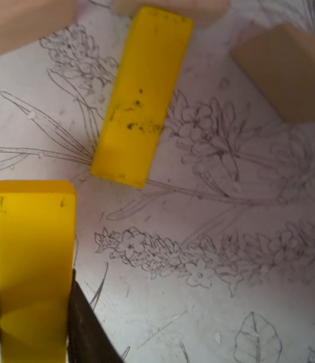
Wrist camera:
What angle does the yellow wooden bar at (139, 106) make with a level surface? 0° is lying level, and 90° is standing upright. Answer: 0°.
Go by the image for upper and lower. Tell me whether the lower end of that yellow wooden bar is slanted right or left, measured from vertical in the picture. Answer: Left.
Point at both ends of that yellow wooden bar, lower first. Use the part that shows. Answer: (118, 182) and (167, 5)
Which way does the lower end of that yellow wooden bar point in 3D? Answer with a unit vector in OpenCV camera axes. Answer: (-0.27, 0.96, -0.02)
